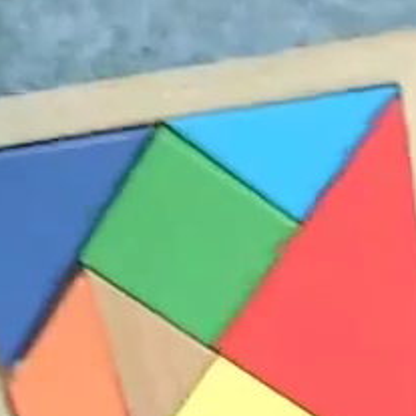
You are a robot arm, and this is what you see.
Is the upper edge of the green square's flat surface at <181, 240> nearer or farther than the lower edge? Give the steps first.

Normal (right, down, forward): [-0.24, 0.17, -0.96]
Result: Nearer

